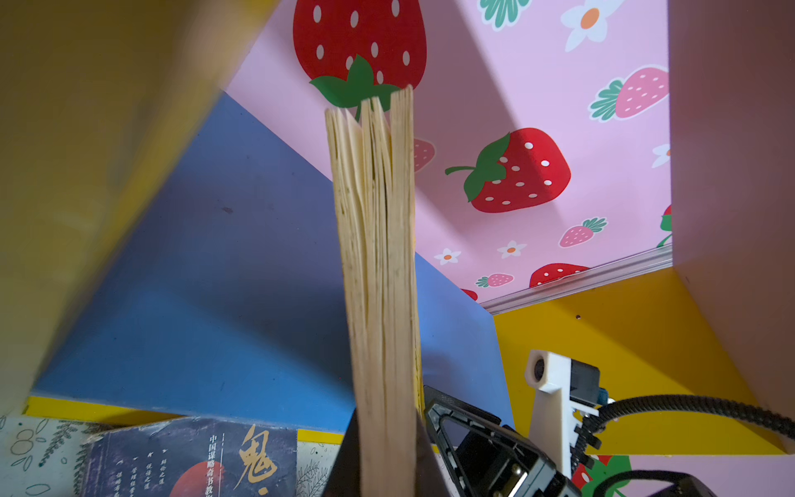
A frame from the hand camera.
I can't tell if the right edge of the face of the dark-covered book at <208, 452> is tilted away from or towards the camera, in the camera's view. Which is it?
away
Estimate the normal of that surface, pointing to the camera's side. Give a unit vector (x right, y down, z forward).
(0.72, -0.25, -0.65)
